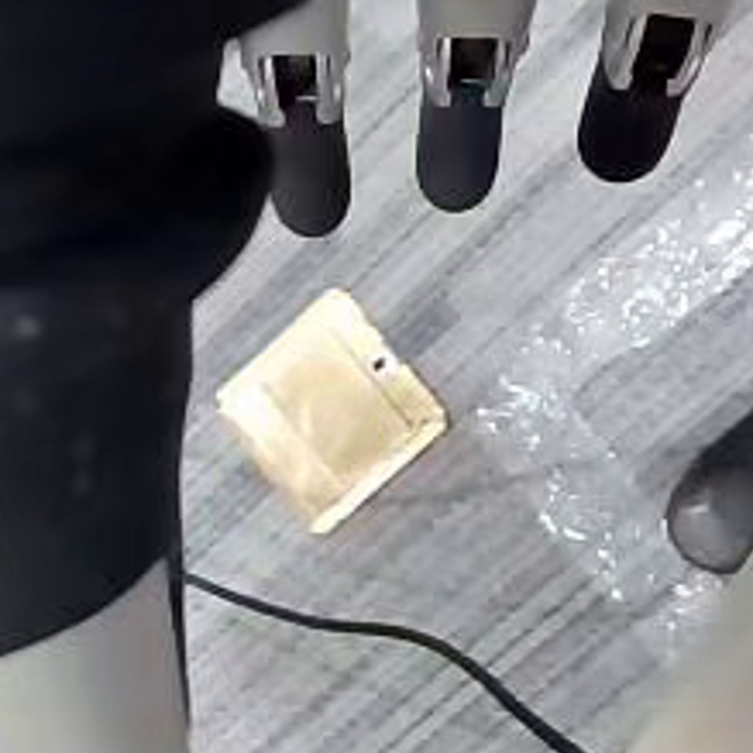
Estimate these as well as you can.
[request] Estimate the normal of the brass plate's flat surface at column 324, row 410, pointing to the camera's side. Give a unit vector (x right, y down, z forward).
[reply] [-0.30, 0.01, -0.95]
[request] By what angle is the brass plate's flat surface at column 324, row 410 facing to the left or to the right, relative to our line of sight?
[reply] To the left by 20°.
